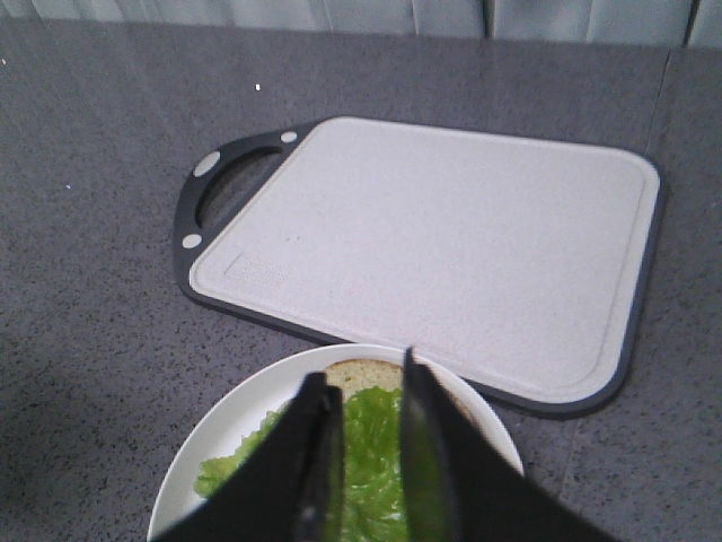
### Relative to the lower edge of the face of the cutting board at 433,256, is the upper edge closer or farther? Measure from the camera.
Farther

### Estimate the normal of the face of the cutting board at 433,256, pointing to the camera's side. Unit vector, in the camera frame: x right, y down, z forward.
(-0.16, -0.69, -0.71)

